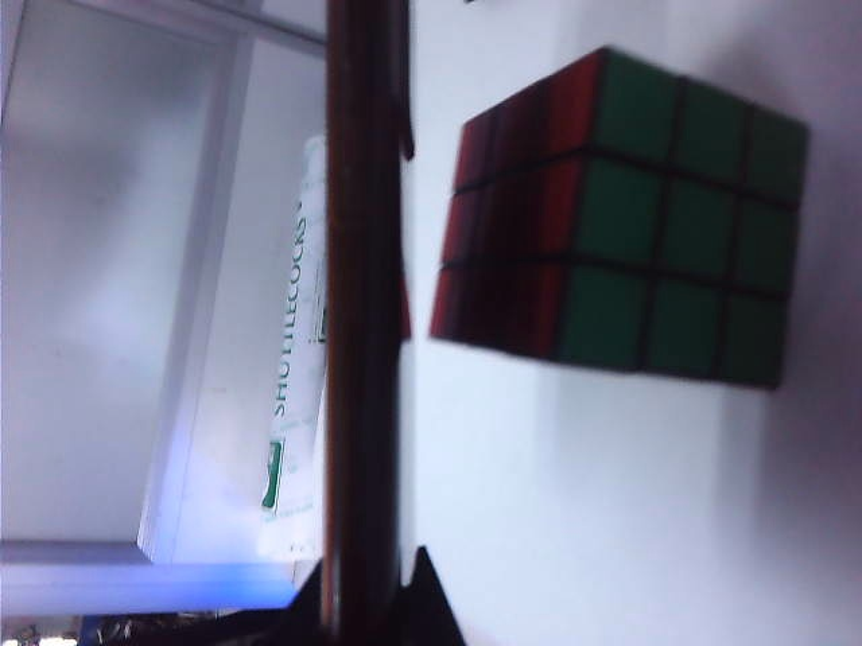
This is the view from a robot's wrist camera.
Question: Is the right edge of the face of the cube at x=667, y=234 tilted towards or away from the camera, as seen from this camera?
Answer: away from the camera

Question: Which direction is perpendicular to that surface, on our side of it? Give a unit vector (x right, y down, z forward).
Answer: [0.41, 0.06, -0.91]

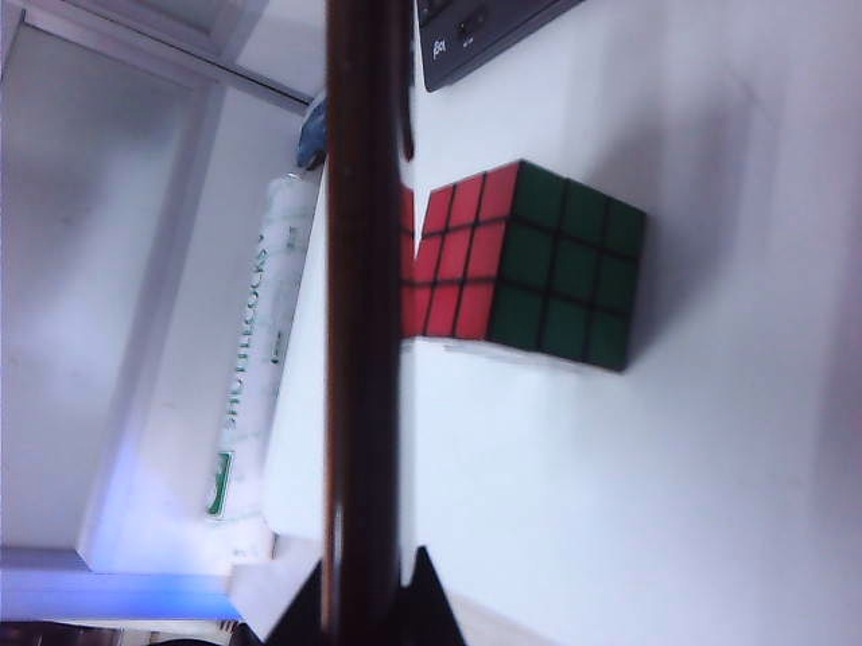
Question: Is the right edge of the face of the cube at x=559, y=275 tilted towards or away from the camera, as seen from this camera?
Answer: away from the camera

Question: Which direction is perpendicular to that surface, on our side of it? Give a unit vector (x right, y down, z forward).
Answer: [0.51, 0.02, -0.86]

